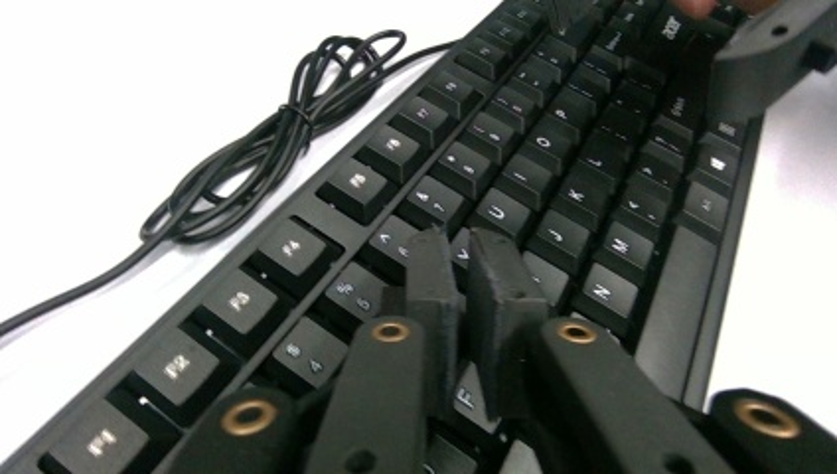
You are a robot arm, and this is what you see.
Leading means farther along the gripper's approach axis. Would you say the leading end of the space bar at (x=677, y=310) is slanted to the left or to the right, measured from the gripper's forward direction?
right
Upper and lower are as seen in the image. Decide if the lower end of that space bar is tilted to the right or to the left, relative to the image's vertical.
left
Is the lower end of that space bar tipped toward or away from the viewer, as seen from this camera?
toward
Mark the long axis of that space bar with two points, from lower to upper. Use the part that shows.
(x=655, y=391) and (x=698, y=230)
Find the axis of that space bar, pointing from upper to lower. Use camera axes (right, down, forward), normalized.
(-0.52, 0.69, -0.51)
